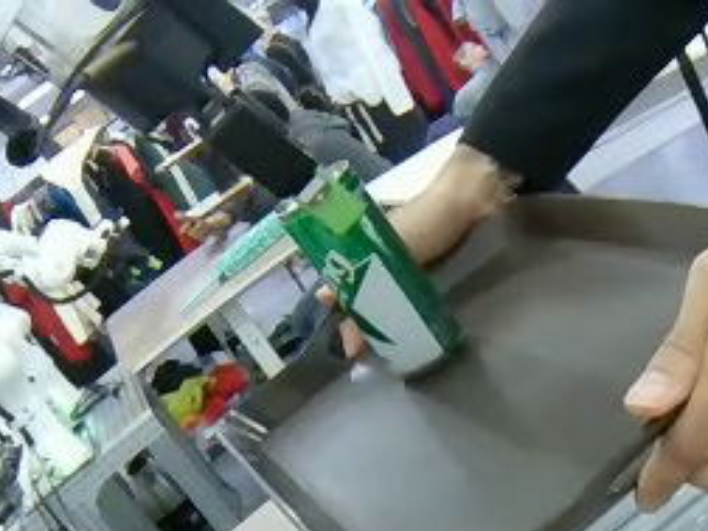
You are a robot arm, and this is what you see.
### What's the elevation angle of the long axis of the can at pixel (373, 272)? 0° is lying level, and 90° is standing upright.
75°

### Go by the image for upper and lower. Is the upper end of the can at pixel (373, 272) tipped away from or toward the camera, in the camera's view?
Toward

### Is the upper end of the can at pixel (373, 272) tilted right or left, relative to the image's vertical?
Left

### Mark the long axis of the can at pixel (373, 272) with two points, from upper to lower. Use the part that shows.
(307, 181) and (440, 364)

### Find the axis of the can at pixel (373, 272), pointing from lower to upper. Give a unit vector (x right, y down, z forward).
[-0.53, -0.72, -0.45]

